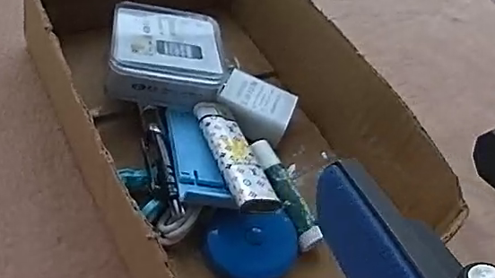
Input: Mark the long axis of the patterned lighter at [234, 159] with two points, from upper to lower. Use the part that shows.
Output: [203, 103] and [266, 215]
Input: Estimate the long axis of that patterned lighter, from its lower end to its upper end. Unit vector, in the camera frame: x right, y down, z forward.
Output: [-0.40, -0.63, 0.67]
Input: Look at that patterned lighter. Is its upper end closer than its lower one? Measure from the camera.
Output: no
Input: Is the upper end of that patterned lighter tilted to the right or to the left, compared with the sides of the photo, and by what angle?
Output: 29° left
